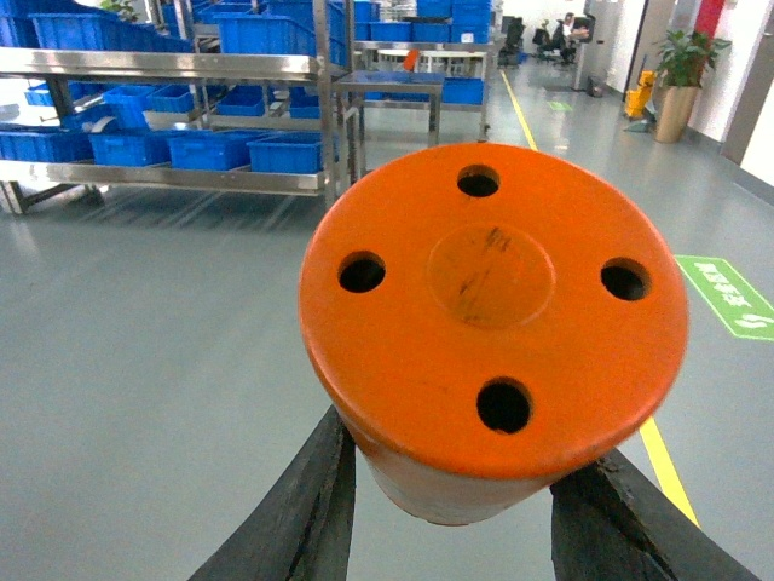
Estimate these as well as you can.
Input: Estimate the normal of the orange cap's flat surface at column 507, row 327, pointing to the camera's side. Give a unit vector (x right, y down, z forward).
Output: (-0.03, -0.08, -1.00)
